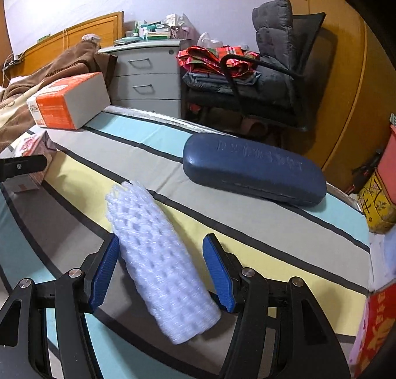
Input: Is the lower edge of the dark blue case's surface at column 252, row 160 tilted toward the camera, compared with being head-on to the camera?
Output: Yes
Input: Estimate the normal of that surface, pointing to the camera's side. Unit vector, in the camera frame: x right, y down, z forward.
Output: (0.05, -0.47, -0.88)
